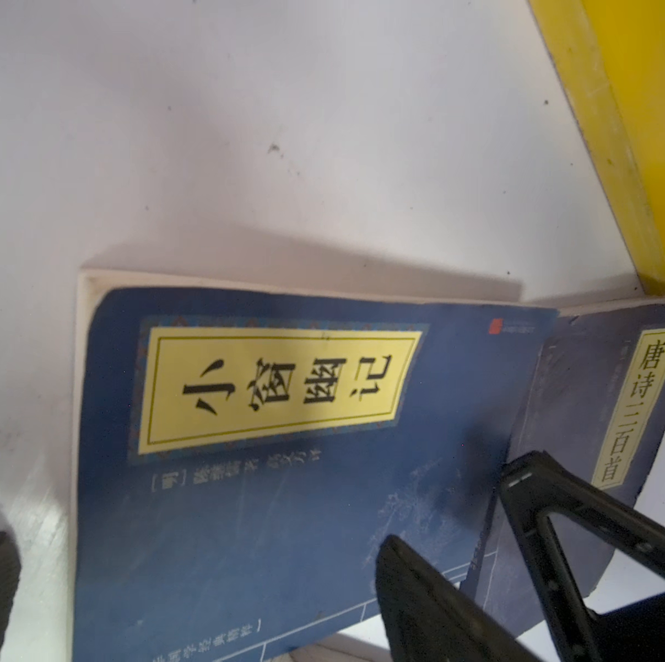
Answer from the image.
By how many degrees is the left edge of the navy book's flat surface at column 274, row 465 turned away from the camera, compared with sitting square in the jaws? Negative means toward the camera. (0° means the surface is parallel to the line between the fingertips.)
-22

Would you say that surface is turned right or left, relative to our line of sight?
Right

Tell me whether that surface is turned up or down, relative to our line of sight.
Down

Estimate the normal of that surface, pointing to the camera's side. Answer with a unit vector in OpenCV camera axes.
[0.66, 0.25, -0.71]

